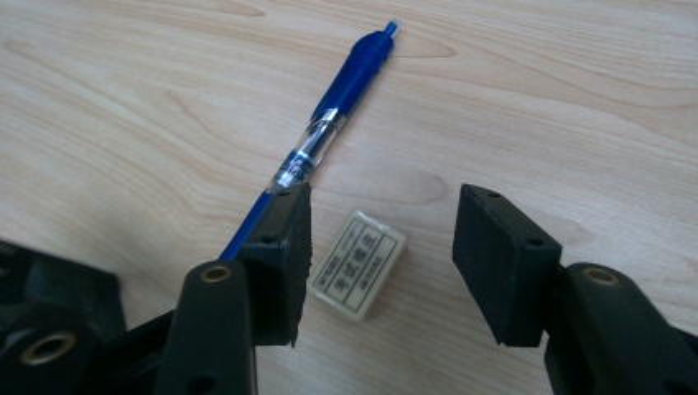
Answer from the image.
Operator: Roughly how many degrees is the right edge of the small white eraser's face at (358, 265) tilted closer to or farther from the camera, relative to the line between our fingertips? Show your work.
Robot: Normal (right, down, forward): (-0.13, -0.32, -0.94)
Line between the fingertips: (1.00, 0.01, 0.01)
Result: closer by 8 deg
